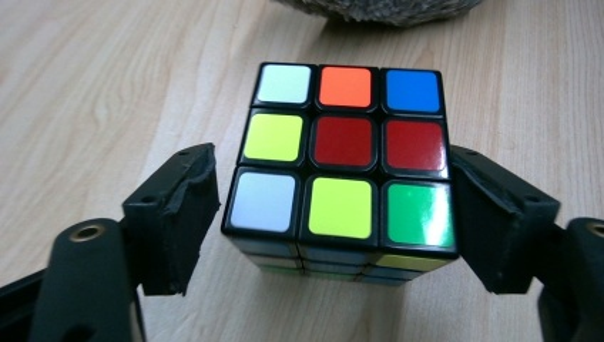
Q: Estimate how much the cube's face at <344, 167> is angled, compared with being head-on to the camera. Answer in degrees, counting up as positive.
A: 26
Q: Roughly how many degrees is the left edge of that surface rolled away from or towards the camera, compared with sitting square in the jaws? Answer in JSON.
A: {"direction": "away", "degrees": 1}
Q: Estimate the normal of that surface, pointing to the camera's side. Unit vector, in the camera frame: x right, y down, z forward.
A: [-0.02, -0.43, -0.90]
